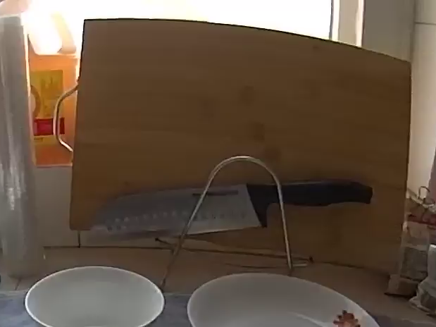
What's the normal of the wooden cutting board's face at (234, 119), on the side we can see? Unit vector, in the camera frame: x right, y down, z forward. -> (0.03, -0.14, -0.99)
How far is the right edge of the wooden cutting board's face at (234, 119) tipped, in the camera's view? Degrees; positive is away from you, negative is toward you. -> 4
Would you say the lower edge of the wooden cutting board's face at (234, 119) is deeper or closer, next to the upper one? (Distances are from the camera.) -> closer
